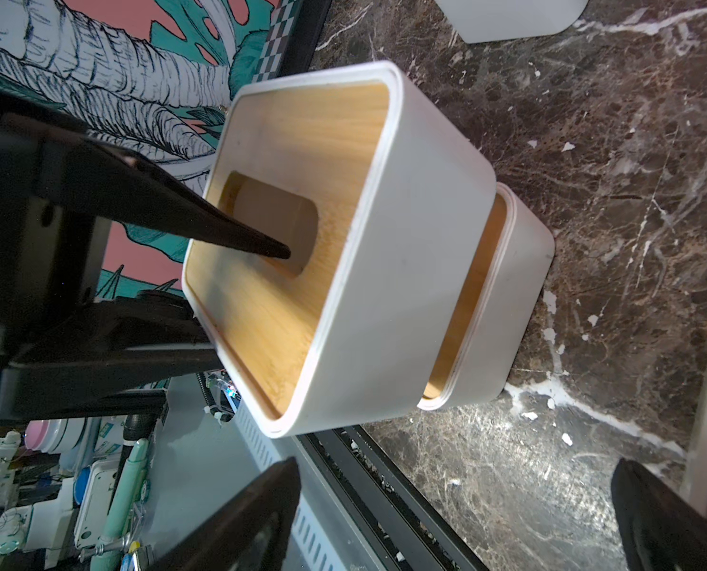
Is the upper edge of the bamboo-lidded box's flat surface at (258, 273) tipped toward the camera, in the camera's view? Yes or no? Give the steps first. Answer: Normal (right, down, forward): x=-0.81, y=-0.17, z=-0.57
Result: No.
